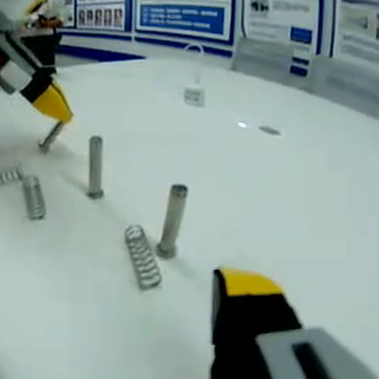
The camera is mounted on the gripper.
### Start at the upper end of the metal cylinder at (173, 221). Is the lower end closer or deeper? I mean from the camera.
deeper

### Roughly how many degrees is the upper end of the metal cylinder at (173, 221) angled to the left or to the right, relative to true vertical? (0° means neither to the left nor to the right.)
0°

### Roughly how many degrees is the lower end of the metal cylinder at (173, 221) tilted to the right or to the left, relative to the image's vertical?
12° left

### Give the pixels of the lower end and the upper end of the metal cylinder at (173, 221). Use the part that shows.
(164, 258) and (180, 184)

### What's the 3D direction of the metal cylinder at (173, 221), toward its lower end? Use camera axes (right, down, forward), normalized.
(-0.17, 0.83, 0.53)

